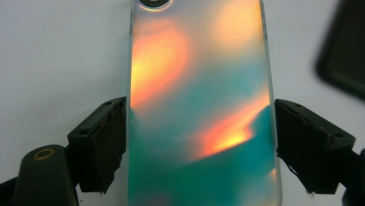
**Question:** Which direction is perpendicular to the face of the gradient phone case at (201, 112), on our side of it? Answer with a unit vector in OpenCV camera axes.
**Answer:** (0.01, -0.11, -0.99)

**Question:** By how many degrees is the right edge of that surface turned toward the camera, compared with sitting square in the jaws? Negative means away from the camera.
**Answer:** 0

